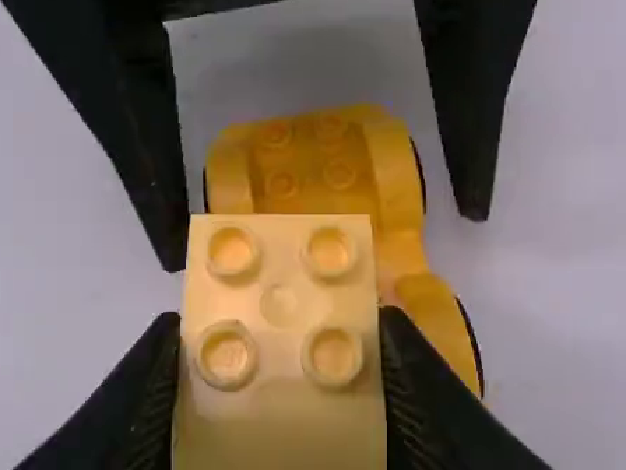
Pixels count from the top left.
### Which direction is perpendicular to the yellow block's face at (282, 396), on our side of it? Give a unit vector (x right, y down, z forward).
[0.04, -0.22, -0.97]

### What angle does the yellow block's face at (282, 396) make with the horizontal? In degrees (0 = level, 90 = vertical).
9°

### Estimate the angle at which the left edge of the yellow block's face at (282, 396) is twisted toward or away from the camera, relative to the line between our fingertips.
0°

